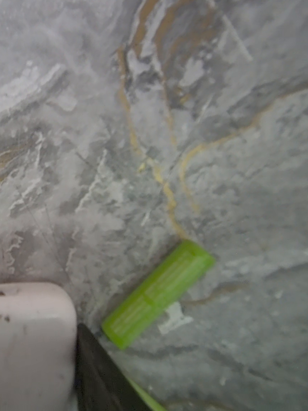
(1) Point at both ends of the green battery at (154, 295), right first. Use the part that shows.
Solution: (203, 248) and (110, 339)
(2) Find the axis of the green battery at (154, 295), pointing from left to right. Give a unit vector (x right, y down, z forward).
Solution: x=0.63, y=-0.76, z=0.16
